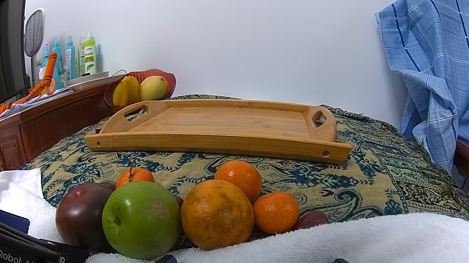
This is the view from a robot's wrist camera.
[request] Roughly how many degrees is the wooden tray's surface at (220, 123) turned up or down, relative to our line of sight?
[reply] 75 degrees up
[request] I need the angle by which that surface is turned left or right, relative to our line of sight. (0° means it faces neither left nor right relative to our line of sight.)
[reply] 4 degrees left
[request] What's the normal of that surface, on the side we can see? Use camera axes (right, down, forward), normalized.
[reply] (0.01, -0.96, -0.29)
